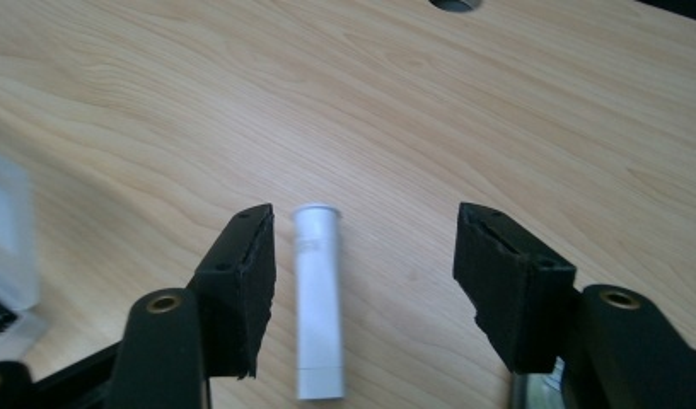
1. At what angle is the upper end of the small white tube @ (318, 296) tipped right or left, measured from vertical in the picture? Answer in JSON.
{"direction": "left", "degrees": 3}
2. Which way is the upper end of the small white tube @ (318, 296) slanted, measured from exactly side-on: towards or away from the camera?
away
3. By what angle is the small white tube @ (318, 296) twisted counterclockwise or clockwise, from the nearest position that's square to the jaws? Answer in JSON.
{"direction": "counterclockwise", "degrees": 5}
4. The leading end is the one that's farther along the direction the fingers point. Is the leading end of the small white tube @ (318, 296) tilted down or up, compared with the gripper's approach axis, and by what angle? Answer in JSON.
{"direction": "up", "degrees": 47}
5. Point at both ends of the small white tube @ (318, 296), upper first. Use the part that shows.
(314, 205) and (323, 399)
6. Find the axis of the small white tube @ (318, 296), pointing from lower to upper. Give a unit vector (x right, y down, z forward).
x=-0.08, y=-0.90, z=0.43
